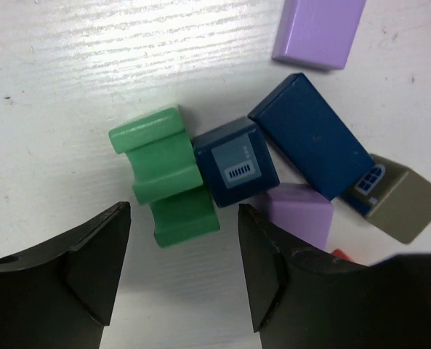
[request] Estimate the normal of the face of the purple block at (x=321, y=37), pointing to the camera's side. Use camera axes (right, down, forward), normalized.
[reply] (0.06, 0.32, -0.95)
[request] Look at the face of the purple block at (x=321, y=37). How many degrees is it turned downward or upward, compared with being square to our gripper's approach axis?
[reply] Up by 32°
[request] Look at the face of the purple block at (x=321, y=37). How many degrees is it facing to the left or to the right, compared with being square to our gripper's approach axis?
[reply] 0°
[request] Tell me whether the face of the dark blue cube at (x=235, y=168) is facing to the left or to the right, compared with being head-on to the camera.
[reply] Right
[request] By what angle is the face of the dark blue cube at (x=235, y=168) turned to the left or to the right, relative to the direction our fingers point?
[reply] Right by 3°
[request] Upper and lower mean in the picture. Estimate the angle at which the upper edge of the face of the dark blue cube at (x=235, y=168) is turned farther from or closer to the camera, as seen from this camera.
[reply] Closer by 17°
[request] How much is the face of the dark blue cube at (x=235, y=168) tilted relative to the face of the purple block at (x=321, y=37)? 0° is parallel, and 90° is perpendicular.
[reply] 3°
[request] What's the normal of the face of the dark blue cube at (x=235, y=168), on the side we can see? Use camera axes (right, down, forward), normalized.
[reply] (0.10, 0.31, -0.95)
